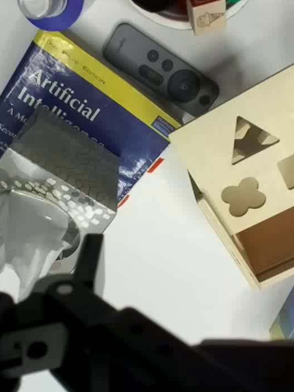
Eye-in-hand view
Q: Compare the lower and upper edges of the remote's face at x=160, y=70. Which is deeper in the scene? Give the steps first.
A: Normal (right, down, forward): [0.04, 0.48, -0.88]
Result: The lower edge.
